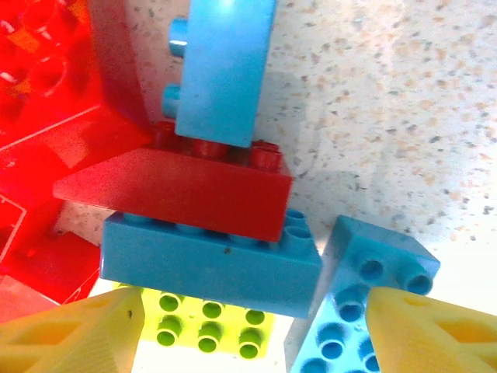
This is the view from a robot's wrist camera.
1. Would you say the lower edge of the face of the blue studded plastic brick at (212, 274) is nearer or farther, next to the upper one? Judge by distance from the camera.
farther
